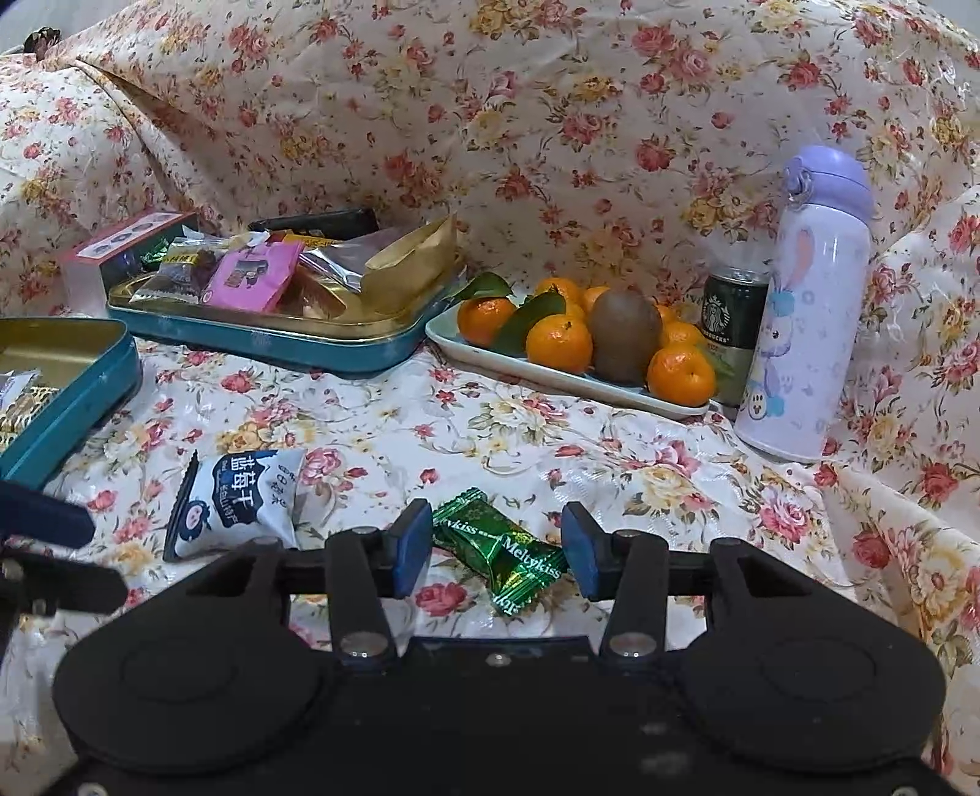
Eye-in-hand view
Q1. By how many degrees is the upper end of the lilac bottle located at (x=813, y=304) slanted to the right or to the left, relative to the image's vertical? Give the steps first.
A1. Ends: upper (x=833, y=148); lower (x=770, y=456)
Result: To the right by 12°

